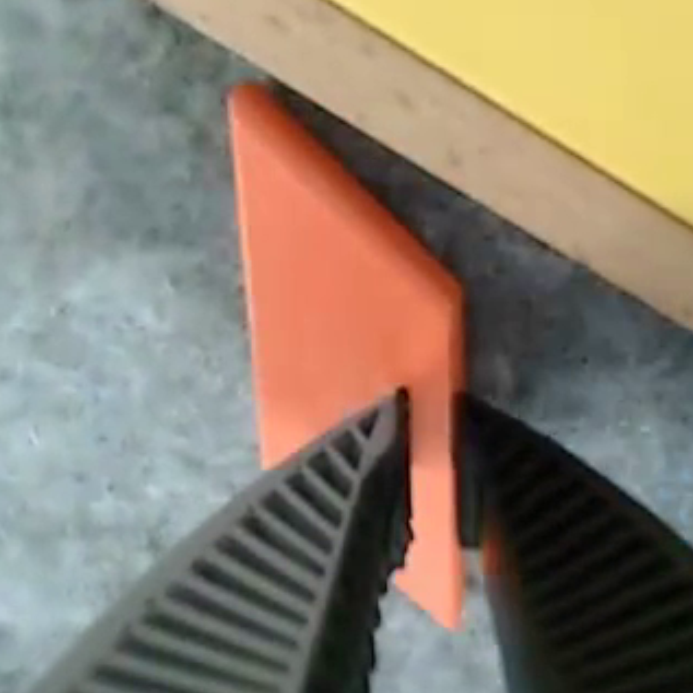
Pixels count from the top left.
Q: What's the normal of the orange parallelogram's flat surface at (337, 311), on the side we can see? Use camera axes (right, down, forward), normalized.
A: [-0.52, 0.47, -0.71]
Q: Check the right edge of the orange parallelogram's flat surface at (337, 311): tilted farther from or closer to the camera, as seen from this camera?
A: Closer
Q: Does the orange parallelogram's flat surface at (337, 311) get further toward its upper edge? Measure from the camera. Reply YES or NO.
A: NO
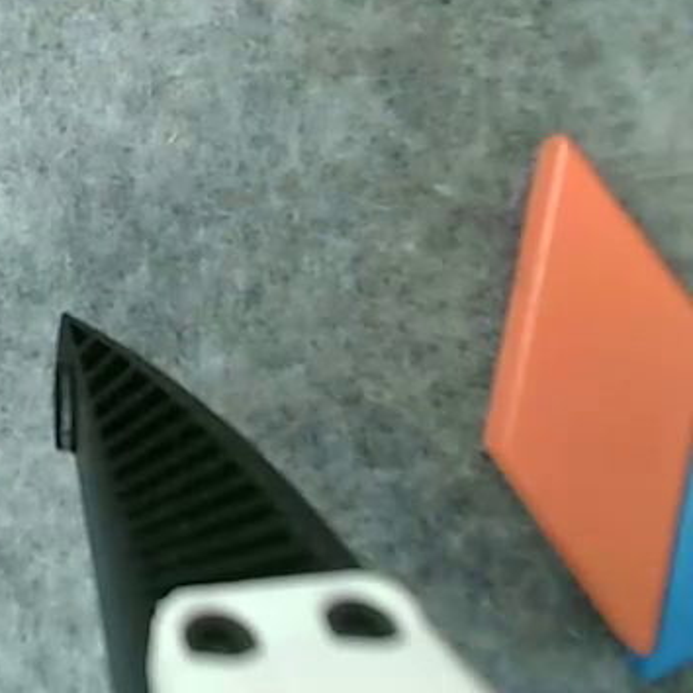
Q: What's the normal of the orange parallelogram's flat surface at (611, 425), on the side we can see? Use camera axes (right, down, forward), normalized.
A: [0.11, 0.09, -0.99]
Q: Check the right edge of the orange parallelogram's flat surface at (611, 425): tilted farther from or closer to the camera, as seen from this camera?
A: Farther
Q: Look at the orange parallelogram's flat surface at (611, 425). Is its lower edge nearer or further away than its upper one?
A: Further away
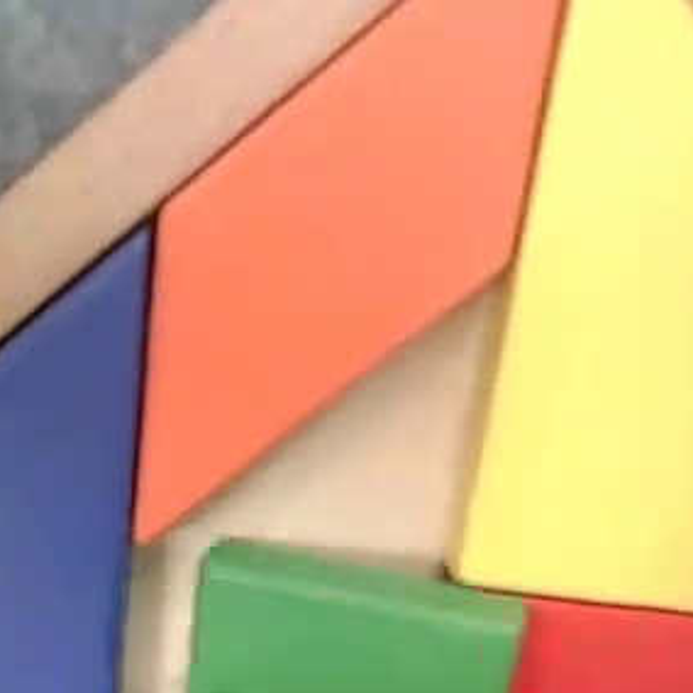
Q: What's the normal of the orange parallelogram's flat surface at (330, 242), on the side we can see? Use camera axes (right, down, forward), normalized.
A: [0.08, 0.15, -0.99]
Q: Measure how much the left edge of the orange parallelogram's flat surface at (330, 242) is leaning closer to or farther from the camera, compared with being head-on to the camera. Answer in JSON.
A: {"direction": "closer", "degrees": 4}
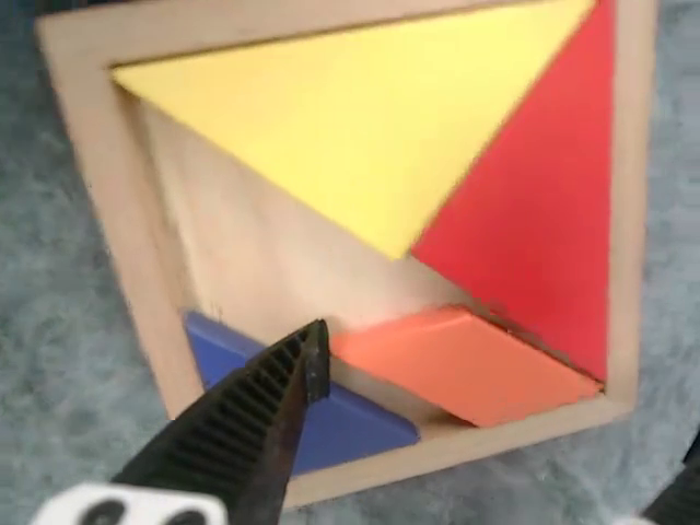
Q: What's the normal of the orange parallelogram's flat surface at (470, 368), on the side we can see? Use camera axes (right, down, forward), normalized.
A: [0.14, 0.35, -0.93]
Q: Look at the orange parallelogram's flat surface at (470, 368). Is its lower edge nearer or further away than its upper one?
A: Further away
